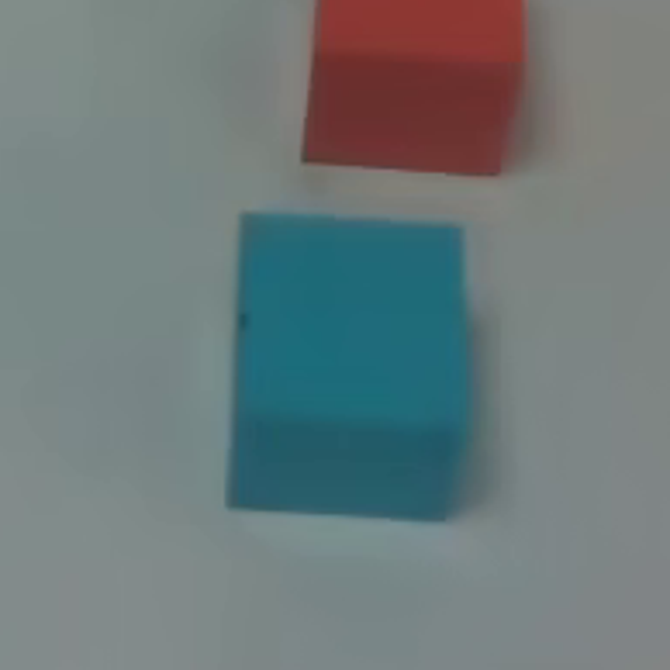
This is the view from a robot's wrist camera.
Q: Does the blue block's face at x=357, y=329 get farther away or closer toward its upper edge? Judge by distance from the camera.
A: Farther away.
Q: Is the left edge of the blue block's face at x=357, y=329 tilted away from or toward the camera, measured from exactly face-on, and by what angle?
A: 3 degrees toward the camera.
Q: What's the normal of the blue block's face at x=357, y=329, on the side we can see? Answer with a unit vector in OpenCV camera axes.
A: (0.04, -0.48, -0.88)
